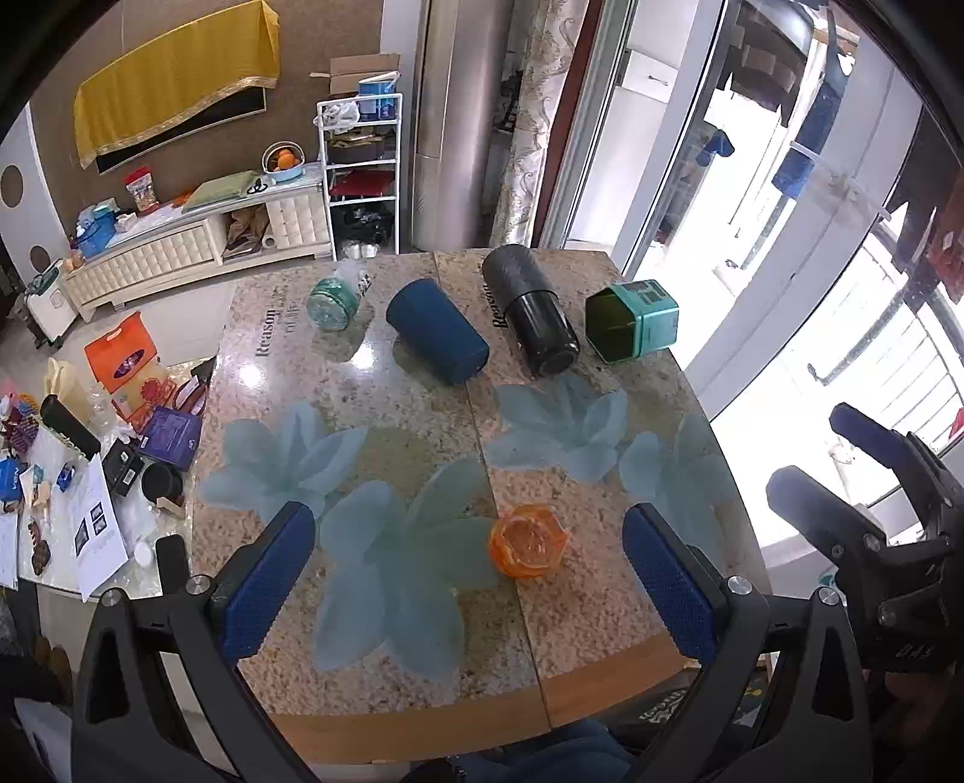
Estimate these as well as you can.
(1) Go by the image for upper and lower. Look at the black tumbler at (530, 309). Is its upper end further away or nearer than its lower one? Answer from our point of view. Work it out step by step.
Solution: Ends: upper (499, 247); lower (560, 372)
Axis, lower to upper (right, down, forward): [-0.31, -0.87, 0.38]
Result: Further away.
